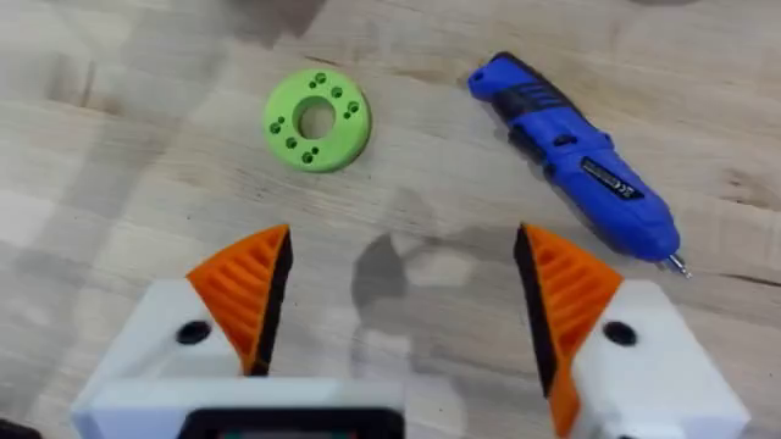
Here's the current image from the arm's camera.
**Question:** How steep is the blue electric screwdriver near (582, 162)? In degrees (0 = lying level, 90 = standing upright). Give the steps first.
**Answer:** Ends: upper (490, 57); lower (685, 279)
Axis, lower to upper (right, down, forward): x=-0.57, y=-0.79, z=0.22
Up: x=-0.09, y=-0.06, z=-0.99
Result: 7°

